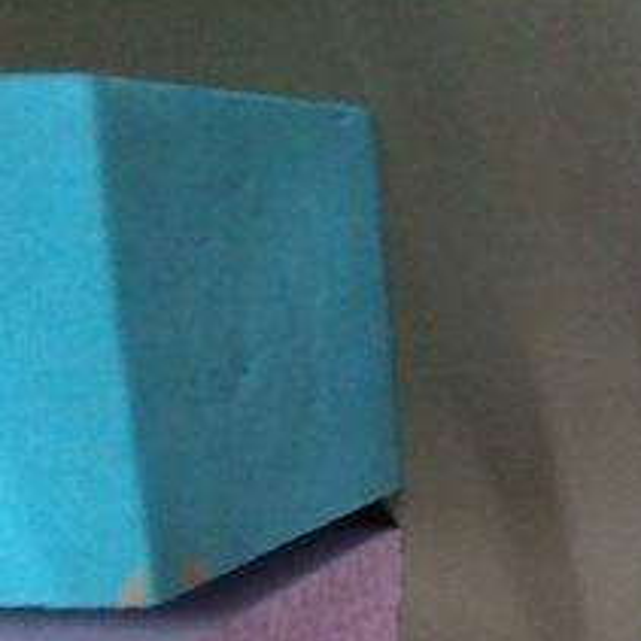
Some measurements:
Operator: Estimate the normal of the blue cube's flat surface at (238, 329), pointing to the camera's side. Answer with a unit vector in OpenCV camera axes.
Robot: [0.85, -0.04, -0.52]
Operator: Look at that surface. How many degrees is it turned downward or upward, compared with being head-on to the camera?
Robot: 4° up
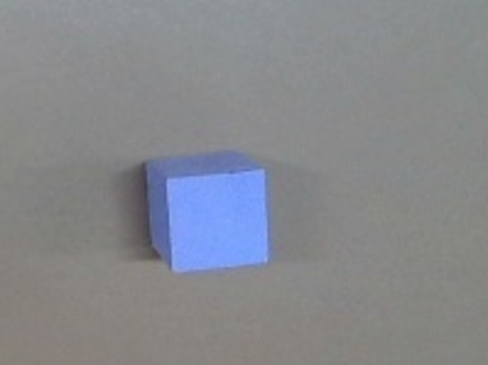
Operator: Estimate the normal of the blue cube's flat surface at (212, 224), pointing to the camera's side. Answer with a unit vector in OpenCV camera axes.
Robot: [0.27, 0.18, -0.95]
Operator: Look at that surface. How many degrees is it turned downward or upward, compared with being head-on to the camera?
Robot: 13° down
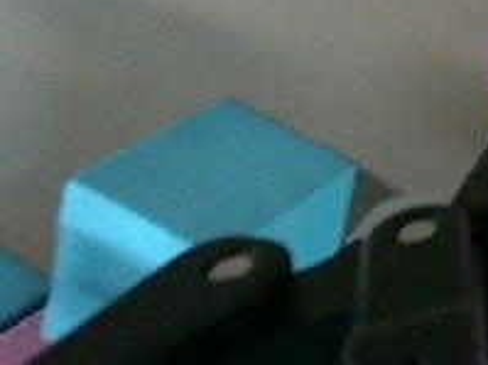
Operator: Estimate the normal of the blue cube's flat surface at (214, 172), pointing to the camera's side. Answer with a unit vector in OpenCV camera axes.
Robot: [0.08, -0.79, -0.61]
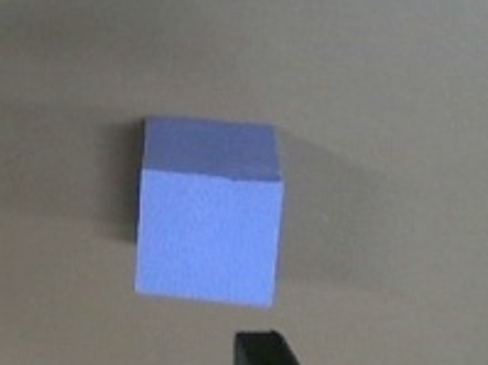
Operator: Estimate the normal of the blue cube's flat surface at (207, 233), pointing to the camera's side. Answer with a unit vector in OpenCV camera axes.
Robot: [0.04, 0.40, -0.92]
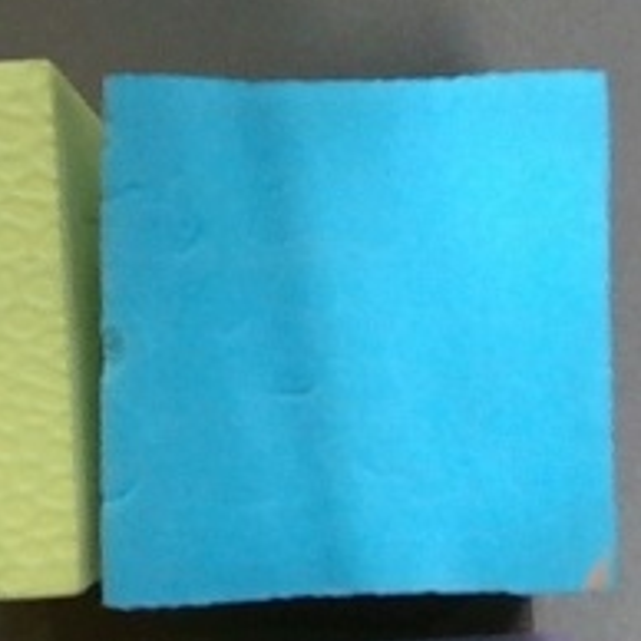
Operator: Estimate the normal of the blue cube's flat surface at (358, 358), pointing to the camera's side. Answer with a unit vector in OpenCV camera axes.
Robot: [-0.05, -0.08, -1.00]
